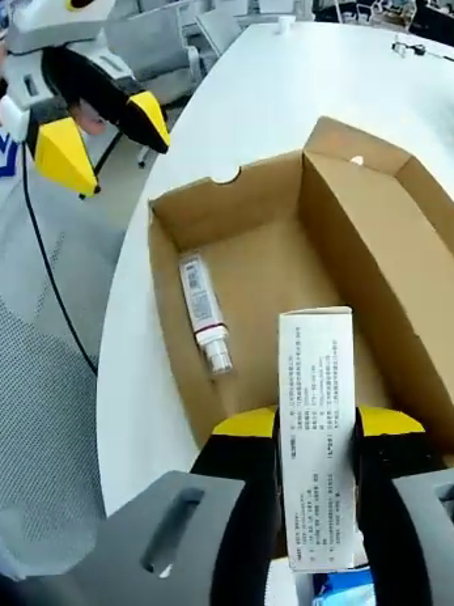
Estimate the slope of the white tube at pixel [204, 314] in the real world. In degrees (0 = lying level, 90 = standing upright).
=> 3°
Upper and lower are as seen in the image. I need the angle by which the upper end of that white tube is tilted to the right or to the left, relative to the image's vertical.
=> 17° left
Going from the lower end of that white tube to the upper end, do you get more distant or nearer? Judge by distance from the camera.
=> more distant
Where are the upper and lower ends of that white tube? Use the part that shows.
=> [188, 255] and [224, 373]
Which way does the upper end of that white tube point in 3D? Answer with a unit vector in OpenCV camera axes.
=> x=-0.30, y=-0.87, z=0.39
